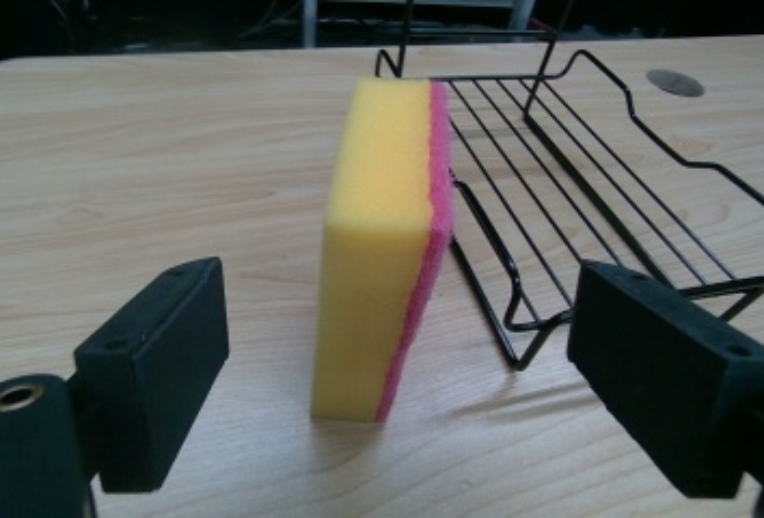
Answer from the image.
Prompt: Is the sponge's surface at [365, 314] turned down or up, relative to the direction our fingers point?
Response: down

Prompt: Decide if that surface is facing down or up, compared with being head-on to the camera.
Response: down

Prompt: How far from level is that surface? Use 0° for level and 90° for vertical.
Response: 89 deg

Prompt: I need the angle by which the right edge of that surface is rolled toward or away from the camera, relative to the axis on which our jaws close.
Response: toward the camera by 5 deg

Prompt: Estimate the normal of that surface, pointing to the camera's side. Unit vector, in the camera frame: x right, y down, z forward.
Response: x=-0.06, y=0.74, z=-0.67

